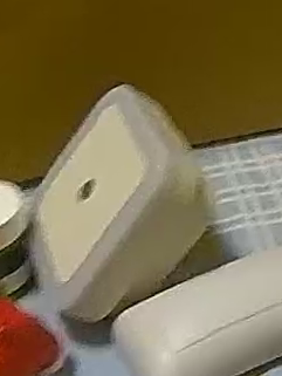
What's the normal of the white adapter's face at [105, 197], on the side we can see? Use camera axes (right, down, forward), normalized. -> [-0.77, -0.39, -0.51]
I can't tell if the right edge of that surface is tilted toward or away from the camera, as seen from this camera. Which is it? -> toward
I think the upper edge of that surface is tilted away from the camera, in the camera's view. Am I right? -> yep
